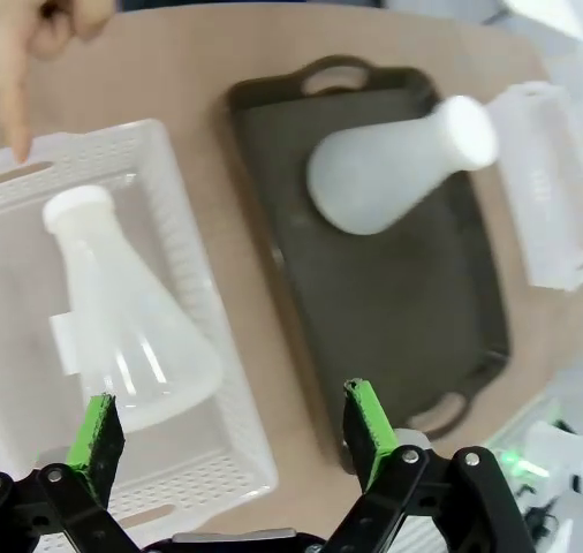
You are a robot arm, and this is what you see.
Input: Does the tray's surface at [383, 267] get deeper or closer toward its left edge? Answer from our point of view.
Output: closer
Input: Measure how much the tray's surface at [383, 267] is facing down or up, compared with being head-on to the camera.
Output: 6° up
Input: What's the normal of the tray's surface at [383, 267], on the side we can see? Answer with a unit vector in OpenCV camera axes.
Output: [0.44, -0.06, -0.90]
